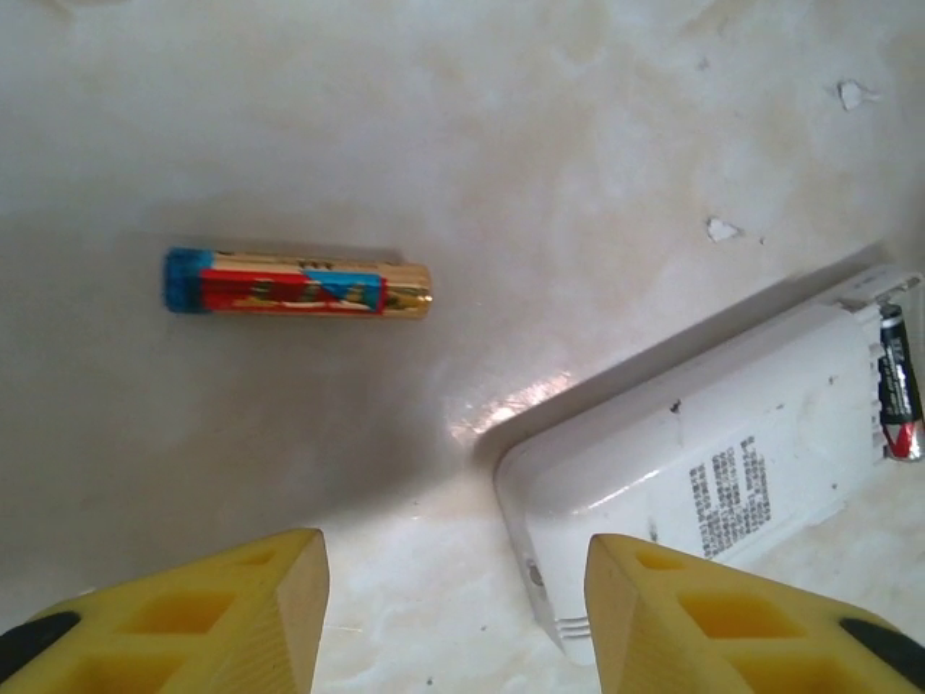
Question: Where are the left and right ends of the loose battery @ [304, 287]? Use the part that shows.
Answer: [162, 278] and [433, 294]

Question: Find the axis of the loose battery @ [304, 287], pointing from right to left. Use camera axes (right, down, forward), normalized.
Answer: (-0.91, -0.02, -0.40)

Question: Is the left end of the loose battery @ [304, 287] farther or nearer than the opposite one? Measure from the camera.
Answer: nearer

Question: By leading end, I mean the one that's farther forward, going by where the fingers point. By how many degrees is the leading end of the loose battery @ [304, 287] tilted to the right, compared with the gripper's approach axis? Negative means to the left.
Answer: 69

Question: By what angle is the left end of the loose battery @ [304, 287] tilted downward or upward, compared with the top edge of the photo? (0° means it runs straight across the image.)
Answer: 3° upward

